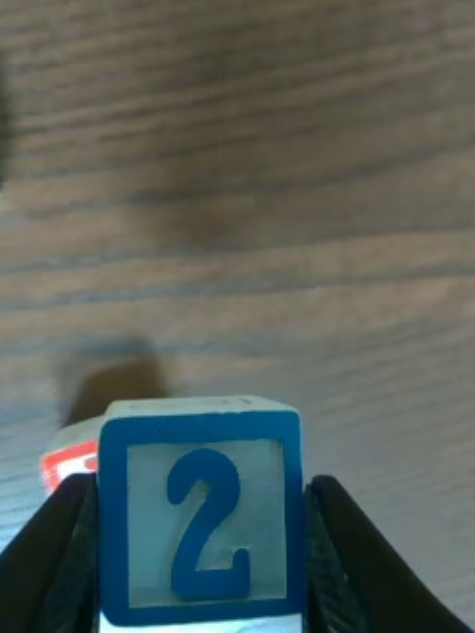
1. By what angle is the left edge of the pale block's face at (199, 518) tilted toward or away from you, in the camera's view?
6 degrees toward
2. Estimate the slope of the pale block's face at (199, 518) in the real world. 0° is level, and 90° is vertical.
10 degrees
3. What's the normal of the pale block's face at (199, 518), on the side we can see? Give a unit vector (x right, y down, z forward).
[0.16, -0.10, -0.98]
